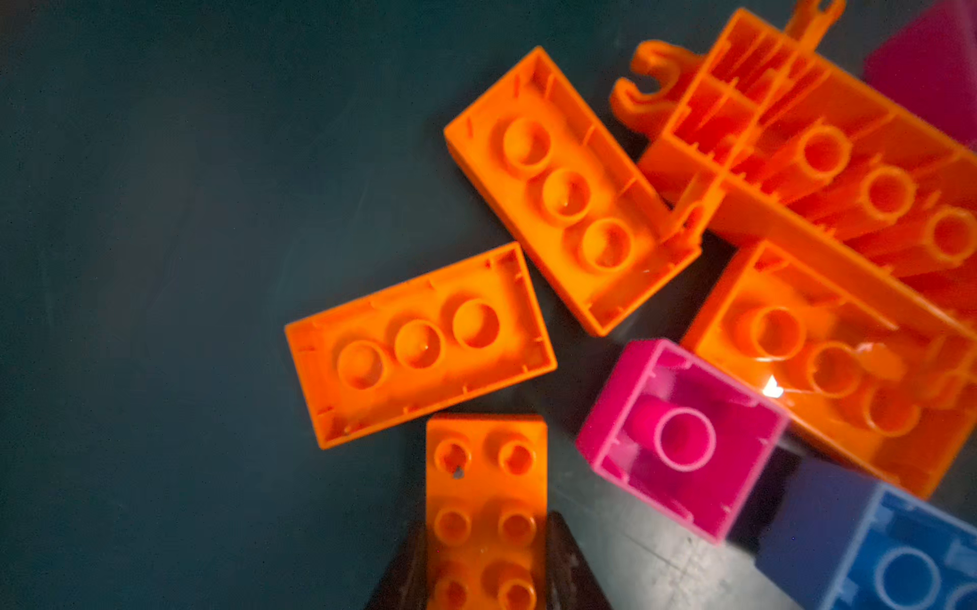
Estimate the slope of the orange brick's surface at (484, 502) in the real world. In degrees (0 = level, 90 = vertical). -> 5°
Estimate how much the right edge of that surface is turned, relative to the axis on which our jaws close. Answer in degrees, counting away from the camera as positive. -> 0
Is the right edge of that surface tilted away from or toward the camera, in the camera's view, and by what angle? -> Away by 1°
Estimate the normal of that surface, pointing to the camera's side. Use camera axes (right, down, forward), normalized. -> x=0.03, y=-0.15, z=-0.99
